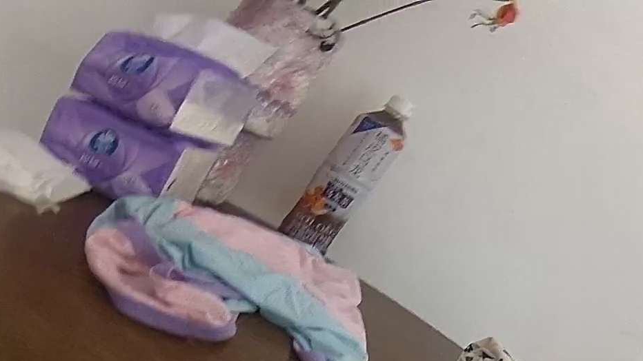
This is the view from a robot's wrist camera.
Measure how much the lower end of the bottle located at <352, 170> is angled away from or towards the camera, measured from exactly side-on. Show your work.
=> Ends: lower <302, 244>; upper <404, 98>
Axis, upper to lower (right, down, forward): (-0.52, 0.85, 0.05)
Result: 0 deg
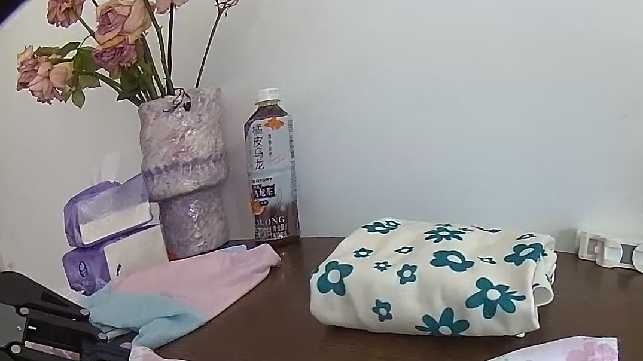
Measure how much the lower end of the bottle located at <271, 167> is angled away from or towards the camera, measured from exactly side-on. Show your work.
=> Ends: lower <278, 246>; upper <269, 88>
Axis, upper to lower (right, down, forward): (0.08, 0.99, 0.08)
Result: away from the camera by 2 deg
